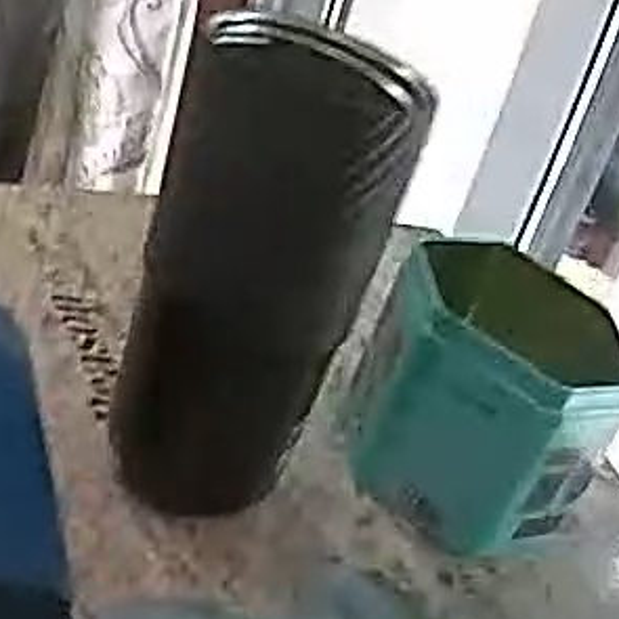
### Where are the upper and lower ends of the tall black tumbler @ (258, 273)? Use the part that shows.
(328, 29) and (178, 517)

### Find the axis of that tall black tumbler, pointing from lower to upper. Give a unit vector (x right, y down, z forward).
x=0.31, y=-0.81, z=-0.50

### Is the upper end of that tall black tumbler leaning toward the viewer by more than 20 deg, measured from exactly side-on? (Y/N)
Y

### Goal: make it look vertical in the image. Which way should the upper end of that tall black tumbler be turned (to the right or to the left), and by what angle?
turn it left by 17 deg

